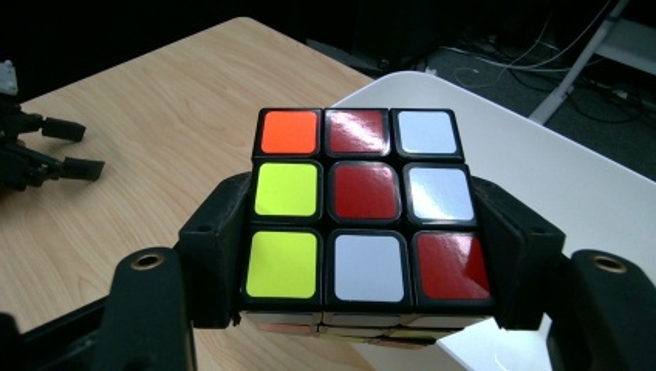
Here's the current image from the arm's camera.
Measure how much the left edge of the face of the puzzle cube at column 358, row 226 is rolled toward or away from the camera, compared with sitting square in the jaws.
1° away.
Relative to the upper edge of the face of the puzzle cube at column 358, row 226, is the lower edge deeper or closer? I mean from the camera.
Closer.
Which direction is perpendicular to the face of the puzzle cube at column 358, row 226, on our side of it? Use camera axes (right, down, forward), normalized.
(0.00, -0.50, -0.87)
